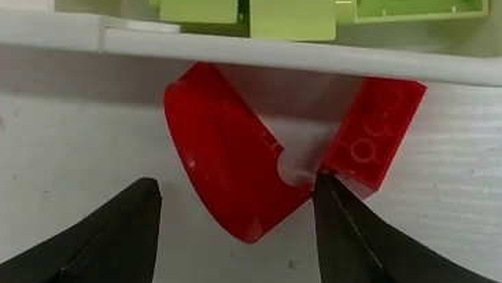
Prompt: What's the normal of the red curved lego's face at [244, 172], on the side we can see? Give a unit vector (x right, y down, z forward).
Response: x=0.26, y=-0.06, z=-0.96

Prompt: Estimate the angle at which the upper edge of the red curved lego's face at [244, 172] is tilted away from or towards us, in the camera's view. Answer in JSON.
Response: {"direction": "away", "degrees": 1}

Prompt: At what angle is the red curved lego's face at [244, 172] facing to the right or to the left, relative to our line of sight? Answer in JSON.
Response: {"direction": "right", "degrees": 15}

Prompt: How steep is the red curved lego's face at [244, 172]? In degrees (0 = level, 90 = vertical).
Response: 28°

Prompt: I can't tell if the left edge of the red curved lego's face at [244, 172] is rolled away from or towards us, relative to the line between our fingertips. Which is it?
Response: towards

